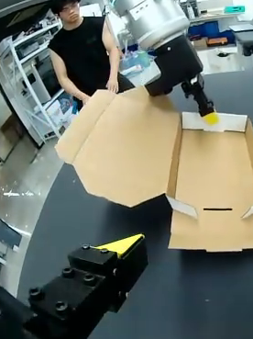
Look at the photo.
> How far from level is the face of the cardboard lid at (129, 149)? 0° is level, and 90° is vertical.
37°
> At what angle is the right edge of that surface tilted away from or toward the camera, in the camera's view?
9° away from the camera
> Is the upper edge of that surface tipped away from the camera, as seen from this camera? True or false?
true
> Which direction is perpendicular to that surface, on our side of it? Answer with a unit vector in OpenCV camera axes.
[0.10, -0.48, -0.87]
